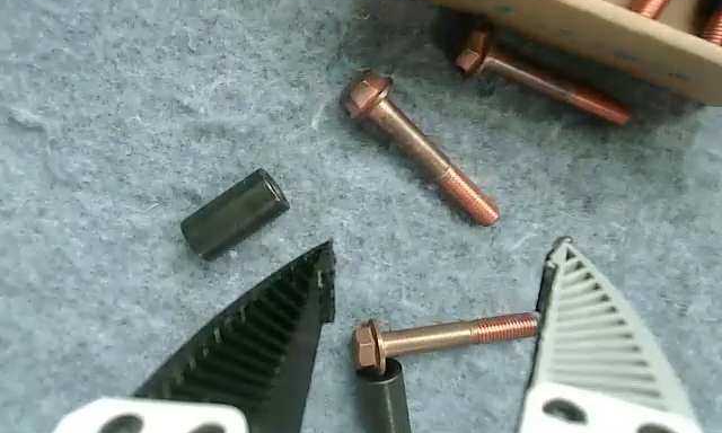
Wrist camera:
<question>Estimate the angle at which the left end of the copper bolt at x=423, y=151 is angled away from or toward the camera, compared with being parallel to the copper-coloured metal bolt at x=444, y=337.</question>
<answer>2 degrees toward</answer>
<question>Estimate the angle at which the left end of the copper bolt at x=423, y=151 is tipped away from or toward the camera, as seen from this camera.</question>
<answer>21 degrees toward</answer>
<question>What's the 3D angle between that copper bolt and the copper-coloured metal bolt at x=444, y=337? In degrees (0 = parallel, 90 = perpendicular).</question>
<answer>45 degrees</answer>
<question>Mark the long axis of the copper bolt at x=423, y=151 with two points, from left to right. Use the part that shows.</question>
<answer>x=352, y=83 and x=495, y=221</answer>
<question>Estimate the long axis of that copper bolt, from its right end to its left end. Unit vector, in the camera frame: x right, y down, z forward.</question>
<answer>[-0.71, -0.61, -0.35]</answer>
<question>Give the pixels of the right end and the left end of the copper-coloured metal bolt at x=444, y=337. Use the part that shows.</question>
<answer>x=539, y=323 and x=353, y=350</answer>
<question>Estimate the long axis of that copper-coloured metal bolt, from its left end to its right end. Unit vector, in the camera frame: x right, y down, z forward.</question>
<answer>[0.98, -0.09, 0.19]</answer>
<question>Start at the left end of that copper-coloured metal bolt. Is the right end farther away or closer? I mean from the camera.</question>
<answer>farther away</answer>
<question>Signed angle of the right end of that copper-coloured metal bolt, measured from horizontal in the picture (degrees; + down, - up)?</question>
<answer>-8</answer>
